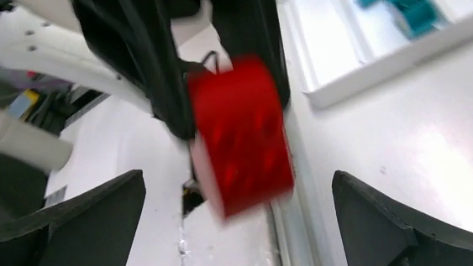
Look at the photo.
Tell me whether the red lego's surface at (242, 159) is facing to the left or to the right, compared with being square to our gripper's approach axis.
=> To the right.
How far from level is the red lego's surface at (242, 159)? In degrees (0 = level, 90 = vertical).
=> 63°.
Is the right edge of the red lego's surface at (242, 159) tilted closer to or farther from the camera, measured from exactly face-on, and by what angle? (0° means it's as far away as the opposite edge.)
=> 15° farther from the camera.
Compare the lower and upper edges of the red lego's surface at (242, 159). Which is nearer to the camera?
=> The upper edge.
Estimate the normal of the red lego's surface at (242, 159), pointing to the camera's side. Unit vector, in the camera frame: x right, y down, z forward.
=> (0.23, 0.16, -0.96)
